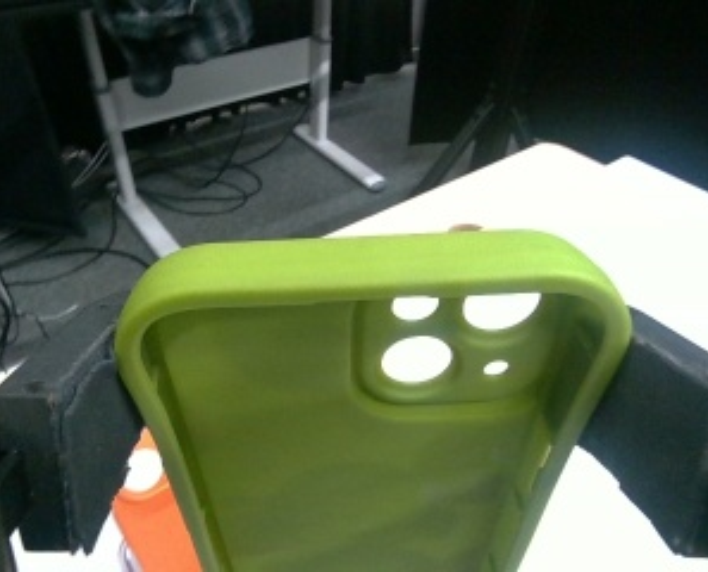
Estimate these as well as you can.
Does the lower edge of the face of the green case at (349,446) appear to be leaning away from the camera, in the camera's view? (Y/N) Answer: Y
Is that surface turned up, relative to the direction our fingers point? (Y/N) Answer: N
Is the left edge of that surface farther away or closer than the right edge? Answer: closer
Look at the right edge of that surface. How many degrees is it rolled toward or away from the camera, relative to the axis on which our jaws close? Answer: away from the camera by 3°
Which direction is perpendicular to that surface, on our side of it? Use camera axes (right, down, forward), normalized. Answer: [0.13, 0.52, -0.84]
